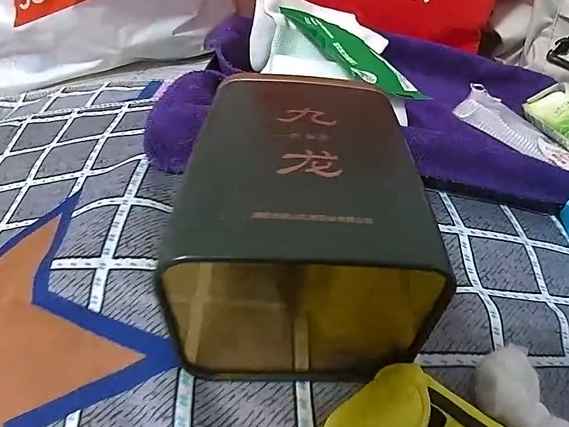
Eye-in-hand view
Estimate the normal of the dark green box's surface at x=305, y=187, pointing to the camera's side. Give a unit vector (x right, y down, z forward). [0.06, -0.75, -0.66]
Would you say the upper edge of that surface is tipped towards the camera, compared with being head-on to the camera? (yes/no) No
